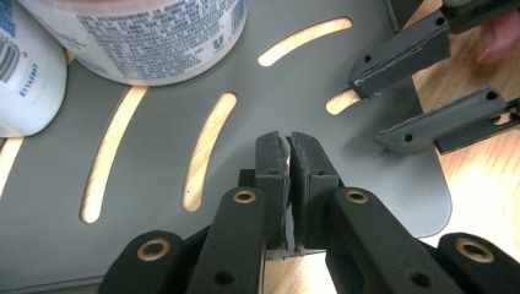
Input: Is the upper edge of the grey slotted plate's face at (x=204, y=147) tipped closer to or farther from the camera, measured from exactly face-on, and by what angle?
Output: farther from the camera by 17°
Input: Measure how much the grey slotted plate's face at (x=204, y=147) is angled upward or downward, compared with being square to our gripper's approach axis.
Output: upward by 35°
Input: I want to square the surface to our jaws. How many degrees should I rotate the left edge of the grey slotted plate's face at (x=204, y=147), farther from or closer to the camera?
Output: turn it farther from the camera by 3°
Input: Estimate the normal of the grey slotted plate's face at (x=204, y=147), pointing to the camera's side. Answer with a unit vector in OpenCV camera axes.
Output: [0.05, -0.30, -0.95]
